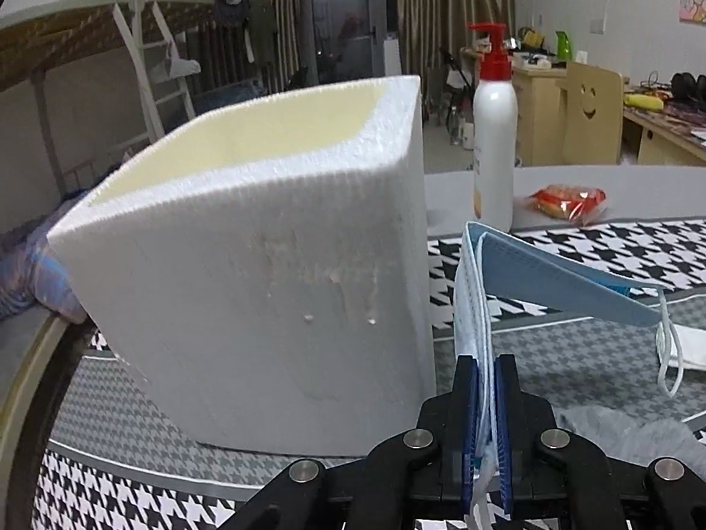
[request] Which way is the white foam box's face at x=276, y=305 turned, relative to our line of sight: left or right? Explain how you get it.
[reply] Normal (right, down, forward): x=-0.15, y=0.59, z=-0.79
Result: Left.
